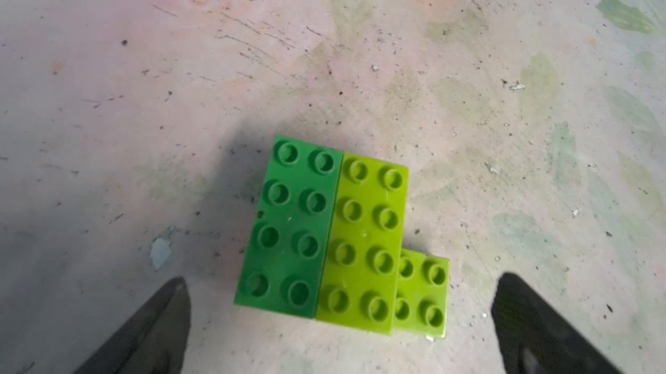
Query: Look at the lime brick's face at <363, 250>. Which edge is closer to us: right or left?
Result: The left edge.
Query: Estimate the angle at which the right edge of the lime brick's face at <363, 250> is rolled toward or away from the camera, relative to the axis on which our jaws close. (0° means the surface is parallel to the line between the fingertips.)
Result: 10° away from the camera.
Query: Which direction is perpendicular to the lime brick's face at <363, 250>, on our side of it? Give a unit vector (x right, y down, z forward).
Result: (0.15, -0.07, -0.99)
